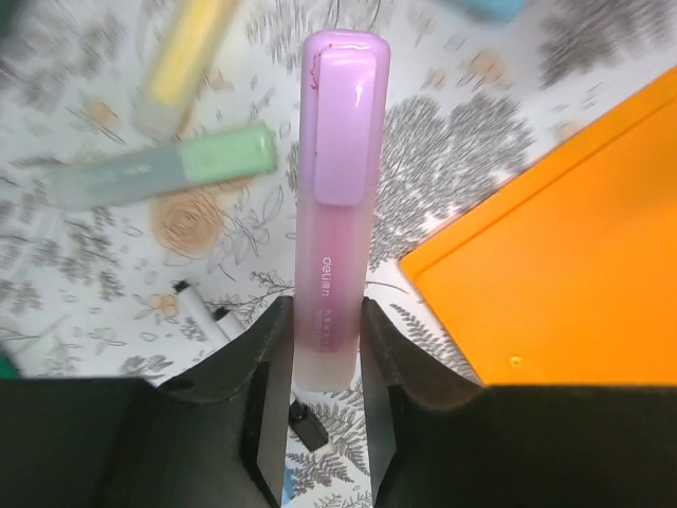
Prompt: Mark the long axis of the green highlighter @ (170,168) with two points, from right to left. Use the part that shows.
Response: (276,146) and (49,195)

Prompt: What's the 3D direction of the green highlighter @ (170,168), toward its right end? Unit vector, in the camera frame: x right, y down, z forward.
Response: x=0.98, y=-0.17, z=-0.10

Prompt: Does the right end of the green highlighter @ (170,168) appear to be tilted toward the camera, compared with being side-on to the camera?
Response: yes

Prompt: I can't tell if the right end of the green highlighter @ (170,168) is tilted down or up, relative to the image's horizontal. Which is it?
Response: up

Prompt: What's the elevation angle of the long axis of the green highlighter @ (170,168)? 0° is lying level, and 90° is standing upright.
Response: 5°

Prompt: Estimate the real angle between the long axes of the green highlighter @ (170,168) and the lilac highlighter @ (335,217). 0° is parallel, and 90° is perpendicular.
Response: 75°

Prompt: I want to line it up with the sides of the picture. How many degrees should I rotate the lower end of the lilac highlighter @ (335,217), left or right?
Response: turn it right by 4°

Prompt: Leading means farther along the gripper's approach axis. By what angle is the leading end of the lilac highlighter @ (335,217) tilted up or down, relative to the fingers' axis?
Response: up by 65°

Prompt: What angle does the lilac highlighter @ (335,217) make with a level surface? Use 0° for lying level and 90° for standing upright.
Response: 14°

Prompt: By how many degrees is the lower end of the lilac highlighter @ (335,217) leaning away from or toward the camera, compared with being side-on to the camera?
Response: away from the camera by 24°

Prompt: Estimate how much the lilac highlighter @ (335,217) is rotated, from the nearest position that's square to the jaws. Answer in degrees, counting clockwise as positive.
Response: 3

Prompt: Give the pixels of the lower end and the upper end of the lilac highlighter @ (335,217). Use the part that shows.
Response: (324,391) and (346,30)

